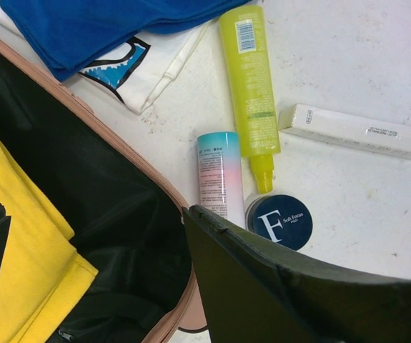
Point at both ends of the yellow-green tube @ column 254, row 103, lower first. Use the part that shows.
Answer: column 267, row 192 and column 238, row 7
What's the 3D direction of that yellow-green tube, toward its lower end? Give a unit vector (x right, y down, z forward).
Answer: (0.14, 0.99, 0.01)
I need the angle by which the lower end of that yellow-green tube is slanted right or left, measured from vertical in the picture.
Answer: Right by 9°
